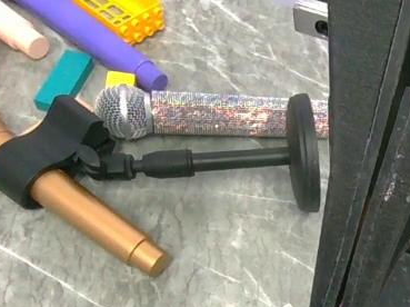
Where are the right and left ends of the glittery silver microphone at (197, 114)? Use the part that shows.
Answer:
(288, 118) and (95, 110)
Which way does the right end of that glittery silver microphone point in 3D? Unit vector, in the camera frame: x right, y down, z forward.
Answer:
(0.99, -0.03, 0.11)
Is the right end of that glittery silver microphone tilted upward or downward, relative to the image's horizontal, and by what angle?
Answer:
Down by 2 deg
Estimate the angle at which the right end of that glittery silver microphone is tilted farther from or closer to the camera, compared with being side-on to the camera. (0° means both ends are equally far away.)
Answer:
Farther by 6 deg
